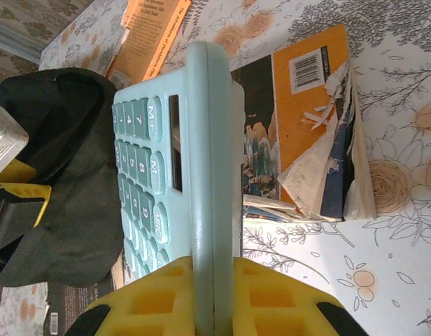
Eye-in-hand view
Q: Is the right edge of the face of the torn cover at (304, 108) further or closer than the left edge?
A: Closer.
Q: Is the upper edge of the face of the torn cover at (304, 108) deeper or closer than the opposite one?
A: Deeper.
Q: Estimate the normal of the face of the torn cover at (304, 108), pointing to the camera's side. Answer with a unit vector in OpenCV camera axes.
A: (-0.63, -0.22, -0.74)
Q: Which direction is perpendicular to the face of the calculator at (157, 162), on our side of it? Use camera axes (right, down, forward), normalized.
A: (-0.86, 0.11, -0.50)
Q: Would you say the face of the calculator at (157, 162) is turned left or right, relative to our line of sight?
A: Left.
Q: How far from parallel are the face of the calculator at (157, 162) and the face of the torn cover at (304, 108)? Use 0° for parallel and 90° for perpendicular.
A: 27°.
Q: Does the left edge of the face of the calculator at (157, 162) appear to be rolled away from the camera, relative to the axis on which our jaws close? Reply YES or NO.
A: YES
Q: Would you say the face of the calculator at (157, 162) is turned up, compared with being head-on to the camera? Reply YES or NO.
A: NO
